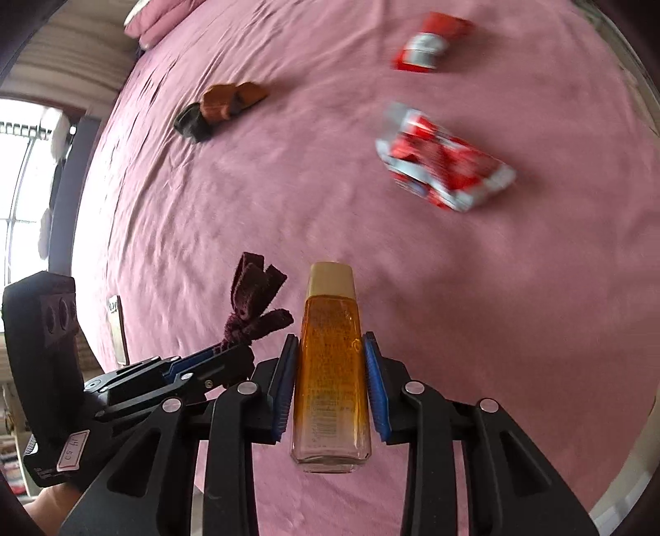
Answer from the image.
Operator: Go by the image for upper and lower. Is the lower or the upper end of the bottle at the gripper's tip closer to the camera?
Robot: lower
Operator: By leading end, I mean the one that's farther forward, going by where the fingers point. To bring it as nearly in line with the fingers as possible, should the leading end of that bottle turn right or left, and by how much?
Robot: turn it 1 degree left
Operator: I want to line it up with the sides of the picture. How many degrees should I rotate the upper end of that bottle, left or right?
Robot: turn it 1 degree left
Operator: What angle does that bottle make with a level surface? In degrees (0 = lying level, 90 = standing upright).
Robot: 44 degrees
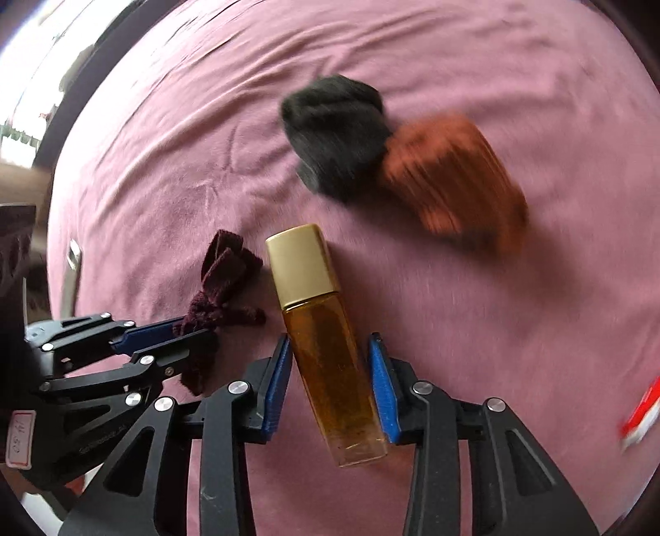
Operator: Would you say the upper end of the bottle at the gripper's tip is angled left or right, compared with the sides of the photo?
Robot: left
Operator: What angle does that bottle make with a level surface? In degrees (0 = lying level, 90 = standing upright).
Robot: 4 degrees
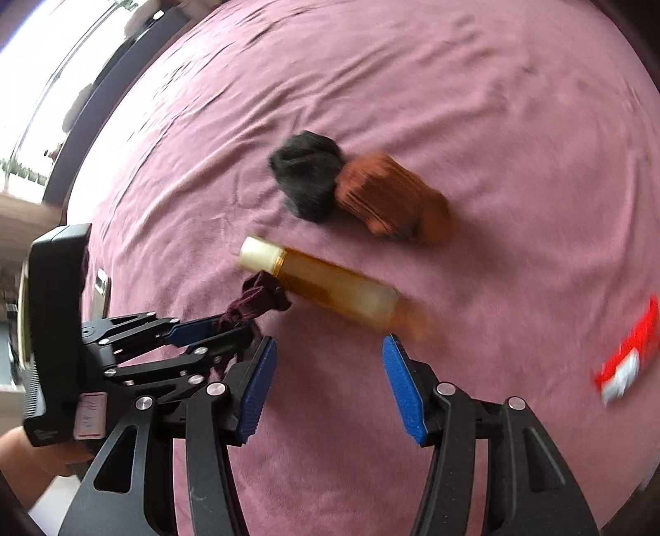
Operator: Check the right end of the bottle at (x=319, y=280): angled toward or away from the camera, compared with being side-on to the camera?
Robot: toward
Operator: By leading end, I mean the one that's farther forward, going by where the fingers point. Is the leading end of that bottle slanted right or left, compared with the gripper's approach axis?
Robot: left
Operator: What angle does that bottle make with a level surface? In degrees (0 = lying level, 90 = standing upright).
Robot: 0 degrees
